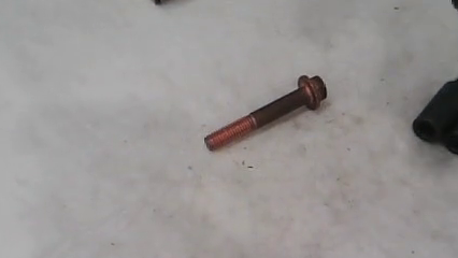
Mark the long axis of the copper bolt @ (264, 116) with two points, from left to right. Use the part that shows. (206, 145) and (324, 85)
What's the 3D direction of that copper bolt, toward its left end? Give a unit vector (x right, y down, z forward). [-0.87, 0.43, -0.23]
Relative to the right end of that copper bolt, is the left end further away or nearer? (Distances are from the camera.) nearer
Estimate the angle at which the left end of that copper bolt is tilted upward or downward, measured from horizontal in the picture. 27° down
